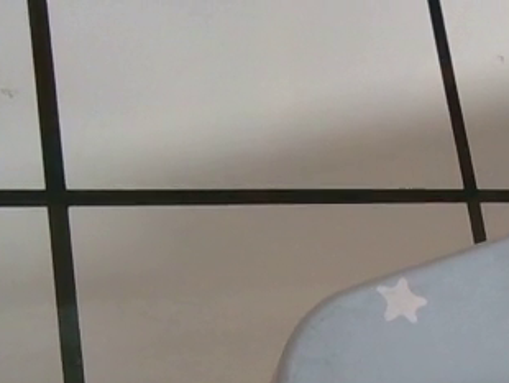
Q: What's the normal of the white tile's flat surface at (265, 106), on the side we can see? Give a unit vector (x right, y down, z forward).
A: [0.08, -0.46, -0.88]
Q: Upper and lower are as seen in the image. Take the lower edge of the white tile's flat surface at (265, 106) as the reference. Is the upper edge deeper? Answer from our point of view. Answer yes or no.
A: Yes.
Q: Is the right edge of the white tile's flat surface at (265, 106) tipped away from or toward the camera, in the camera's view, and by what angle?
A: 8° away.
